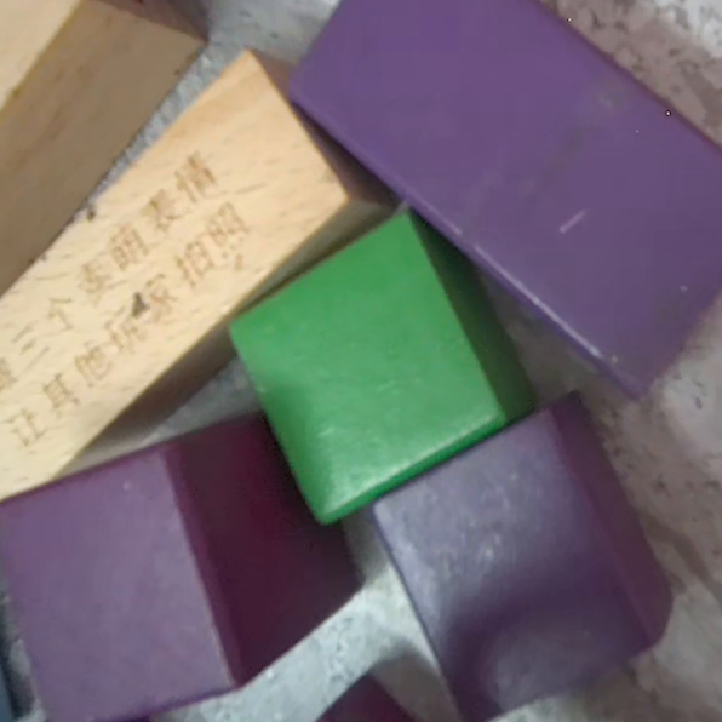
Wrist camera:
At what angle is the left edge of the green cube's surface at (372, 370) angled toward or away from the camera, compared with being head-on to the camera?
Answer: 27° away
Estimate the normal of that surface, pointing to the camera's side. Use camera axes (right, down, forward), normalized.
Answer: x=-0.46, y=0.11, z=-0.88
